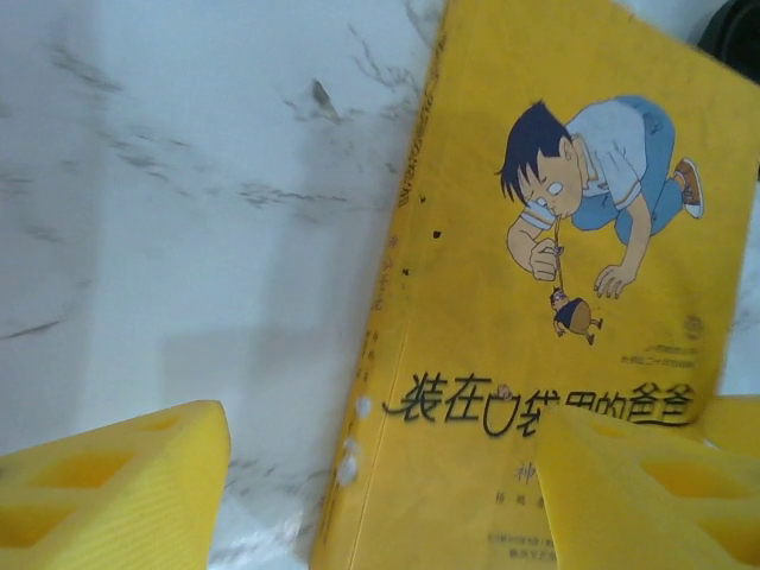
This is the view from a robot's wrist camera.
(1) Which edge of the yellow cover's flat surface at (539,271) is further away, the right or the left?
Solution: the right edge
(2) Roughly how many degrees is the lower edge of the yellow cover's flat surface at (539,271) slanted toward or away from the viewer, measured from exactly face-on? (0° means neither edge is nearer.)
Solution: toward the viewer by 3°
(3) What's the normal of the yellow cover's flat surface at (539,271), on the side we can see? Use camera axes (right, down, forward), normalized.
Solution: (0.35, -0.02, -0.94)
